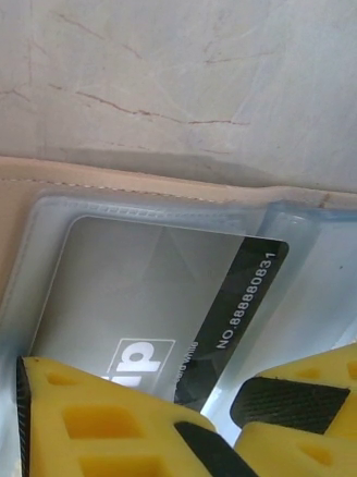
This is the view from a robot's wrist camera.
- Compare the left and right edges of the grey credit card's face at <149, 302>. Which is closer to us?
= The left edge.
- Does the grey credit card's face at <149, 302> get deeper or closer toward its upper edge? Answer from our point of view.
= Closer.
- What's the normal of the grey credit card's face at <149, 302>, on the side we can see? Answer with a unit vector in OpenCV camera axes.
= x=0.61, y=0.45, z=-0.65
